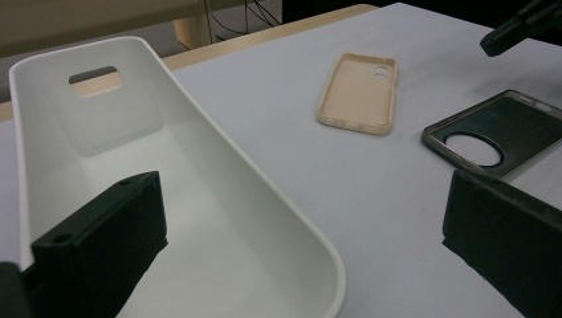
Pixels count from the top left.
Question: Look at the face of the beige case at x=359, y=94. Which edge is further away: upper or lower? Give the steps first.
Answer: Normal (right, down, forward): (0.01, -0.71, -0.70)
Result: The upper edge

